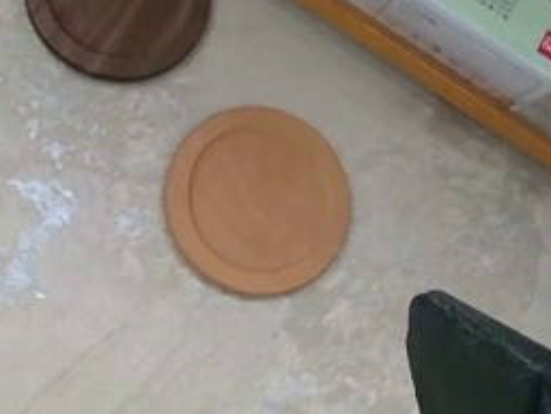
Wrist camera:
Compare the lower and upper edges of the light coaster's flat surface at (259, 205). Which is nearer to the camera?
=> the lower edge
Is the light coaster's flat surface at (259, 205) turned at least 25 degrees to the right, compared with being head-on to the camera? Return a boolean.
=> false
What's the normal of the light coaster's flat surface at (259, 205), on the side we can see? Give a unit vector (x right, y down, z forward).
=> (0.28, -0.20, -0.94)
